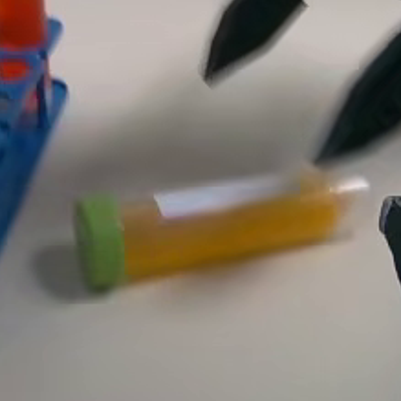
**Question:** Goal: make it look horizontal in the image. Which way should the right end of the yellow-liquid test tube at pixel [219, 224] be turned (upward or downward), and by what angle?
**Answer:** turn it downward by 10°

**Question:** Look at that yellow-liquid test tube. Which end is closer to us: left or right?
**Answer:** the left end

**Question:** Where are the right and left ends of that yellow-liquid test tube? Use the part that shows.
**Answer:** [370, 198] and [77, 248]

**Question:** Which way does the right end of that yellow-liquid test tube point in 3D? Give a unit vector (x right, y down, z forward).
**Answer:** (0.91, -0.15, 0.38)

